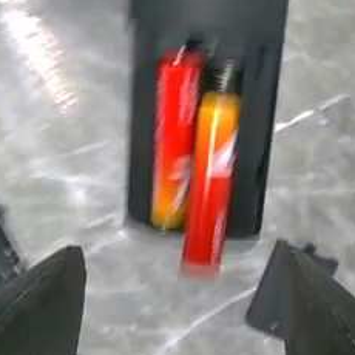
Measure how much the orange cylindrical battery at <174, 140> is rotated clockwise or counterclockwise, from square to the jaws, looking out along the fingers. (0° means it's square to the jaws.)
6° clockwise.
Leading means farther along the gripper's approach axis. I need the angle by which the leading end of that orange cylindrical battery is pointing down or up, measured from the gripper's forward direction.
60° up.
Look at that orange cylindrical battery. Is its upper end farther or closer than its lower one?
Closer.
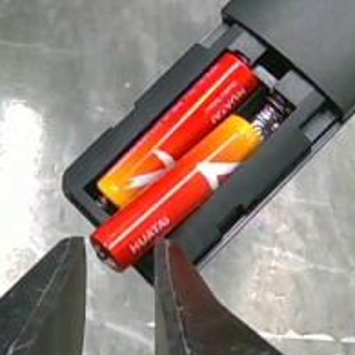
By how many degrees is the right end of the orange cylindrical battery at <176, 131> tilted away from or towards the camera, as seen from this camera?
8° away.
